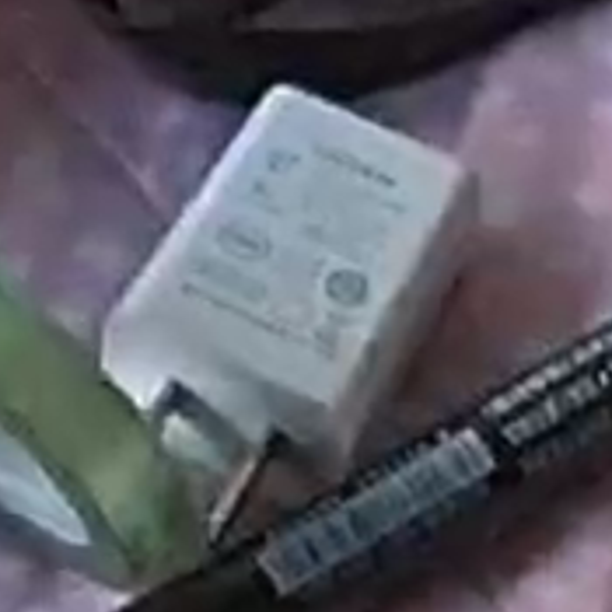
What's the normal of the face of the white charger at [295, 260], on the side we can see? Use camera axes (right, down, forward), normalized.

[0.13, -0.60, -0.79]

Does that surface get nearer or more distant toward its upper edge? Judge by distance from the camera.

more distant

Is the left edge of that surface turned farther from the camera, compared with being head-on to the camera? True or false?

false

